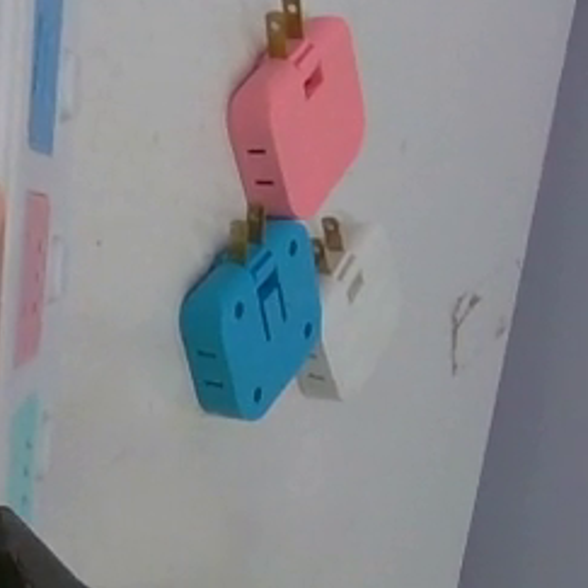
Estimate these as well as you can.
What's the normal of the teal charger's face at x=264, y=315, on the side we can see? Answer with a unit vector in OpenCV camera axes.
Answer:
[0.88, 0.08, -0.46]
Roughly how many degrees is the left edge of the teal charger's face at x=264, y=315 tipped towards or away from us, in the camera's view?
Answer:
61° towards
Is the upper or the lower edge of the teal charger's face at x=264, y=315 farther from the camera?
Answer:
lower
